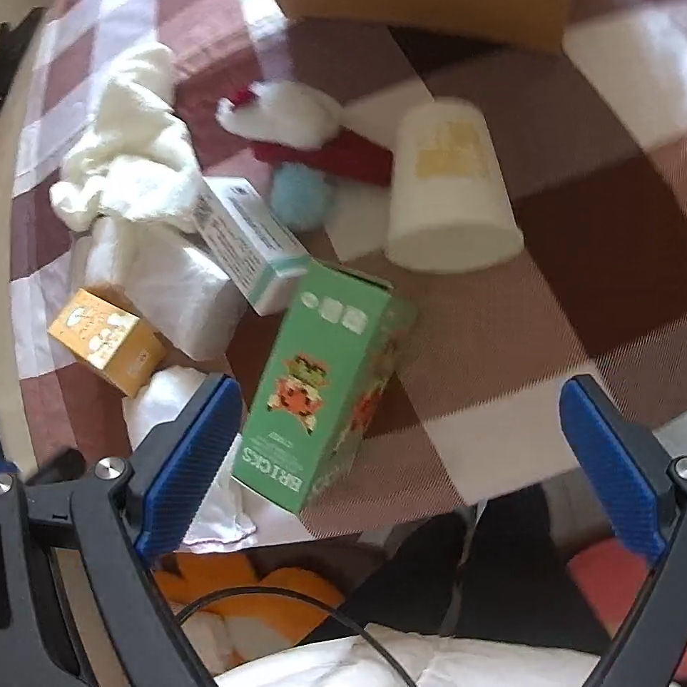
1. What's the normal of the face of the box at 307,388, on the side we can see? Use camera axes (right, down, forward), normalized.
(-0.34, 0.00, -0.94)
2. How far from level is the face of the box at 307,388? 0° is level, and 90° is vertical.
2 degrees
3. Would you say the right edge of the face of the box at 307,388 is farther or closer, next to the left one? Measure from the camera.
closer
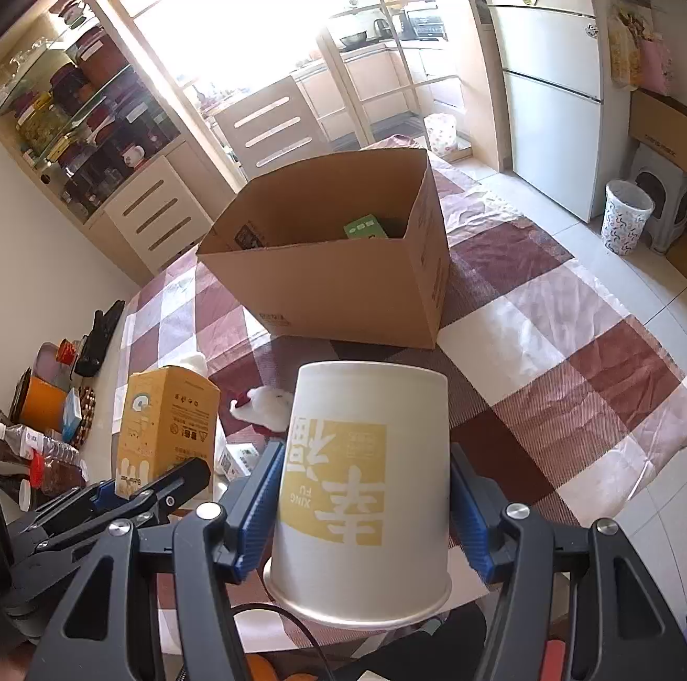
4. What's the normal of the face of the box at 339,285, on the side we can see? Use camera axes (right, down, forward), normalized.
(-0.27, 0.88, -0.40)
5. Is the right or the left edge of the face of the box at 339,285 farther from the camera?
left
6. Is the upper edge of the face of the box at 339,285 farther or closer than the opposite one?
closer
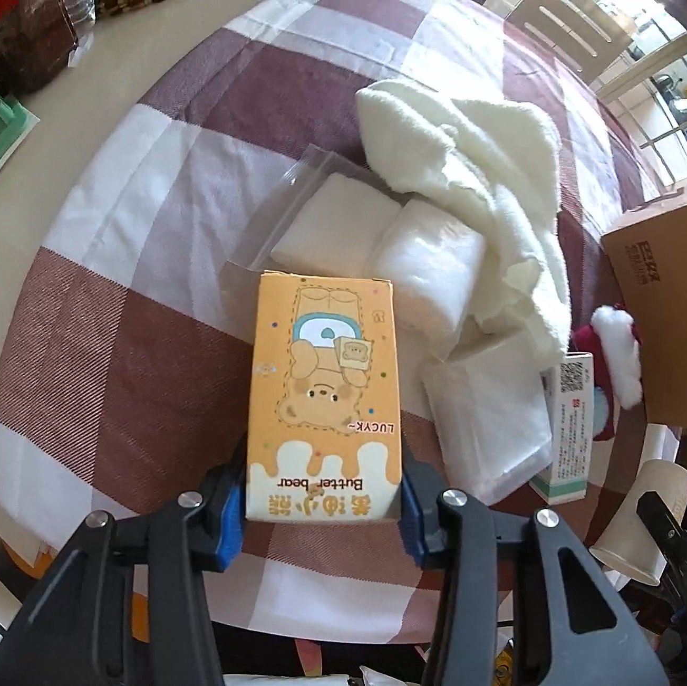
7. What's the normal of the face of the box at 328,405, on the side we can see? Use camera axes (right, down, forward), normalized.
(0.16, -0.35, -0.92)
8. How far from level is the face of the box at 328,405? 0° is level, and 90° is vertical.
16 degrees
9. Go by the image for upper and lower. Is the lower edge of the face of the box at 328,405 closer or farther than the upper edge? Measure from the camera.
closer
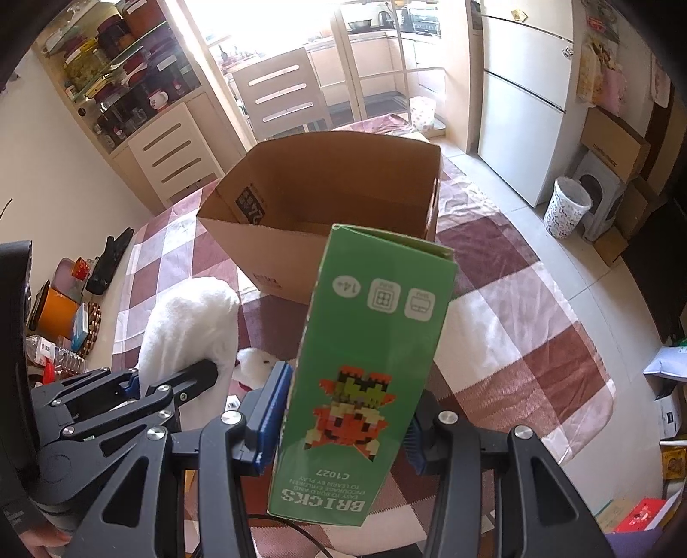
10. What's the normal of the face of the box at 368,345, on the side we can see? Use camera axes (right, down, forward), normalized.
(0.02, 0.03, -1.00)
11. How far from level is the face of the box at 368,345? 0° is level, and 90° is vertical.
35 degrees
